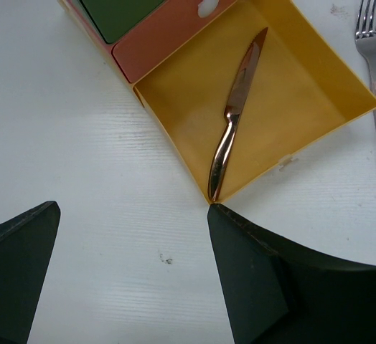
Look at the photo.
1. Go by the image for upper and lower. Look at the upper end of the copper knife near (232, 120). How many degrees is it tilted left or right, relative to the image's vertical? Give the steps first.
Ends: upper (258, 27); lower (209, 200)
Result: 16° right
